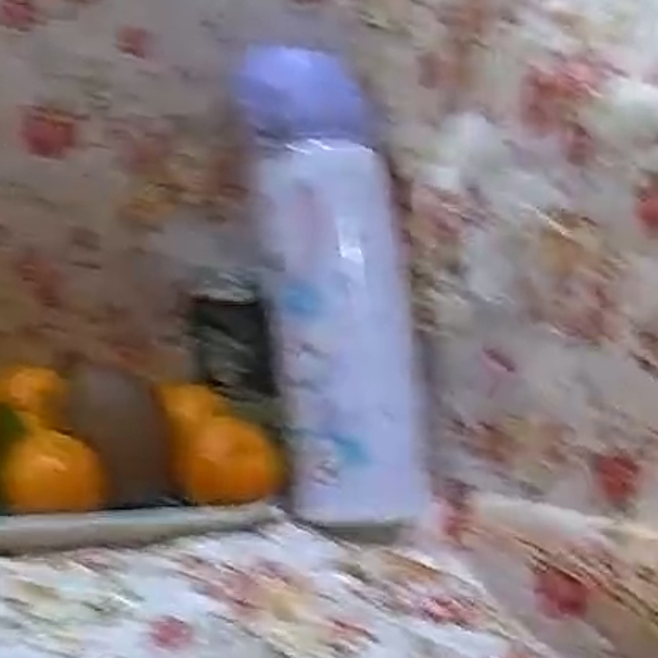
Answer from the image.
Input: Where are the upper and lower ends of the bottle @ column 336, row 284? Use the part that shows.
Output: column 291, row 44 and column 356, row 527
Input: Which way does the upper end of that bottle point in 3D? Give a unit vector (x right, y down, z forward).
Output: [-0.07, -0.99, 0.08]
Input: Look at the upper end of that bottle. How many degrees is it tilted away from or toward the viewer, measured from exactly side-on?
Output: Away by 7 degrees.
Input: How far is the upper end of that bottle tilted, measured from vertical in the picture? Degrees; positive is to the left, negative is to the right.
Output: 8
